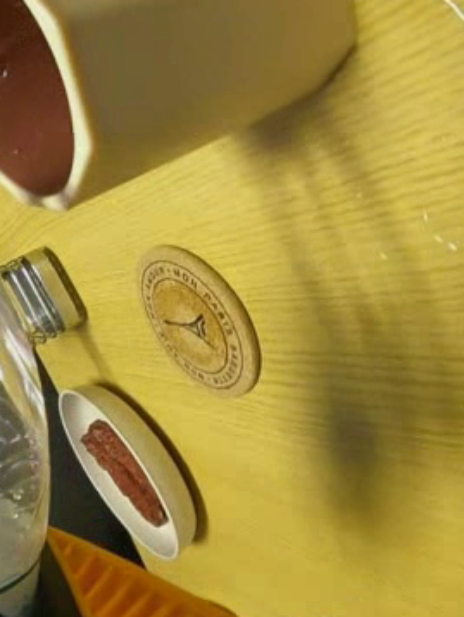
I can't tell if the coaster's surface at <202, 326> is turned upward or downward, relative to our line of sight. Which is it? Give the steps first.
Normal (right, down, forward): (-0.71, 0.48, -0.52)
Result: down
